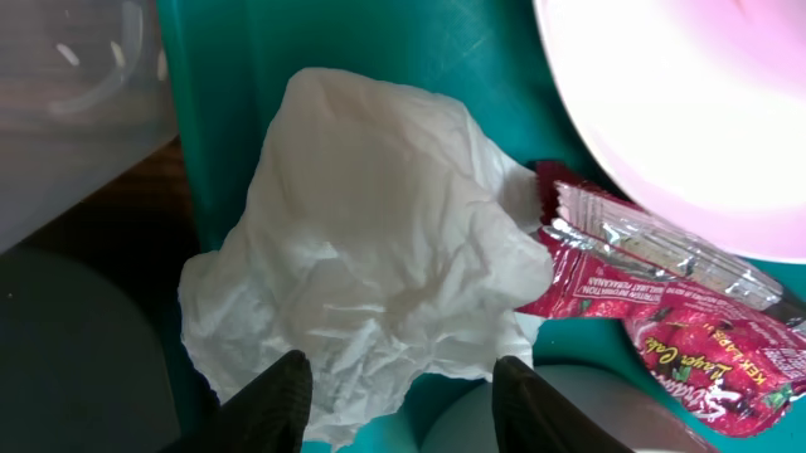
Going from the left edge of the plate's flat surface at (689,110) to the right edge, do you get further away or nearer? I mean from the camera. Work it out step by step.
Normal (right, down, forward): [0.26, 0.22, -0.94]
Result: further away

